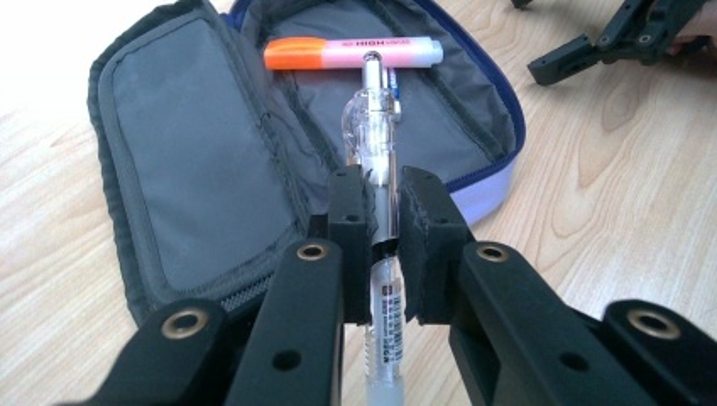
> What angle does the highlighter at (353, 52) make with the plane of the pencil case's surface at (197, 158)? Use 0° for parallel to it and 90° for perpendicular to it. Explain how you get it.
Ends: left (263, 54); right (442, 50)
Axis, right to left (right, down, forward): [-1.00, 0.03, -0.01]
Other normal: [-0.17, -0.32, -0.93]
Result: 10 degrees.
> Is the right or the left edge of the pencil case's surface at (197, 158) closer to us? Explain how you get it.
Normal (right, down, forward): [-0.17, -0.32, -0.93]
Result: The right edge.
